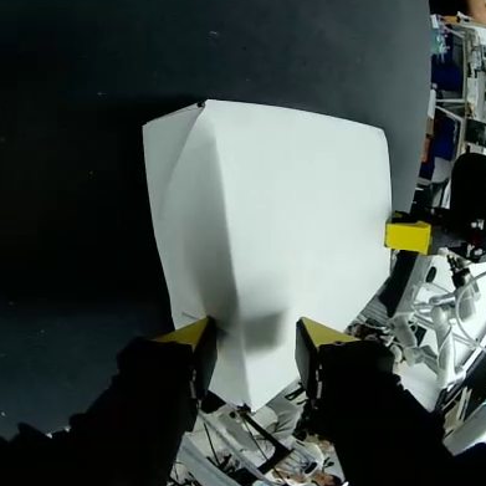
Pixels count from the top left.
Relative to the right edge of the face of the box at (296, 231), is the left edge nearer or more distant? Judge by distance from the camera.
Nearer
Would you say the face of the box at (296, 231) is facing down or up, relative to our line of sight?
Down
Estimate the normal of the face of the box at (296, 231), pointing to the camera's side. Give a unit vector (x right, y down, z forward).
x=0.68, y=0.15, z=-0.71
